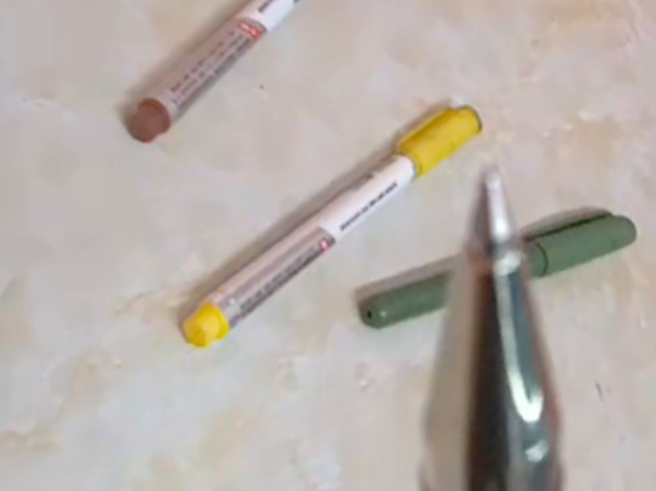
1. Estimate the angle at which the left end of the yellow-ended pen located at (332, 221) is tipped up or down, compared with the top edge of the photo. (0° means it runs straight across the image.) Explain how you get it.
Ends: left (186, 338); right (473, 109)
Result: 39° down
